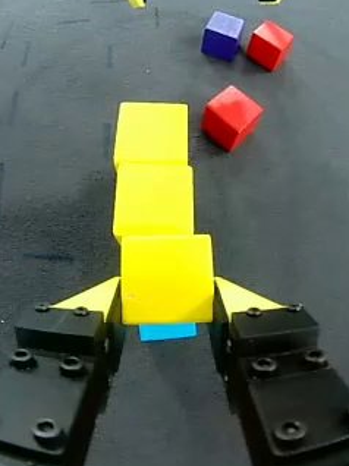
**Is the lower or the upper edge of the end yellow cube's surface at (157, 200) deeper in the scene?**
Upper

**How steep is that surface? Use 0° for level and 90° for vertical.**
2°

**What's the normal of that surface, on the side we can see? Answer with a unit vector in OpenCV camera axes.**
x=0.09, y=-0.21, z=-0.97

